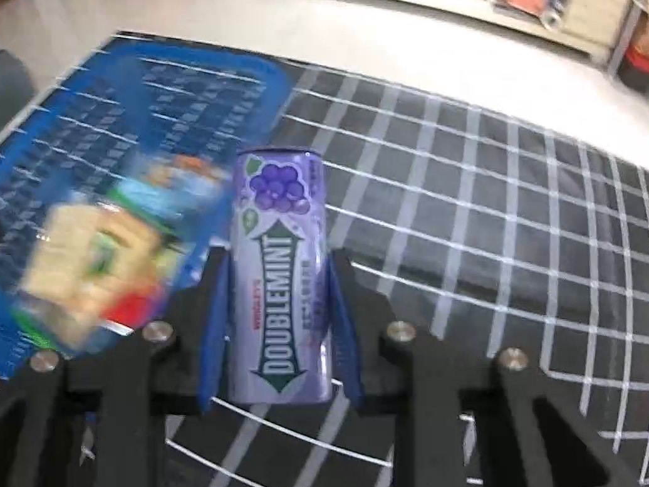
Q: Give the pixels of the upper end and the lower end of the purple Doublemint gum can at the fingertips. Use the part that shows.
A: column 279, row 148 and column 279, row 405
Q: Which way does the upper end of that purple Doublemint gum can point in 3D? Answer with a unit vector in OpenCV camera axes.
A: x=-0.03, y=-0.99, z=0.12
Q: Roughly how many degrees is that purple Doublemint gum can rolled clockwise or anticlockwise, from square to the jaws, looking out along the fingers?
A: 0°
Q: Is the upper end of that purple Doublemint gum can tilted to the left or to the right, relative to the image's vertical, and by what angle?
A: 0°
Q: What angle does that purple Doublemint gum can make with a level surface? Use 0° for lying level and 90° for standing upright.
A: 22°
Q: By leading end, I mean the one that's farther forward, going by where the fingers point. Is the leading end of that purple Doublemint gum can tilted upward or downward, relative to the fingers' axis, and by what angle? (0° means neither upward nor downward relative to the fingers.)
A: up by 56°
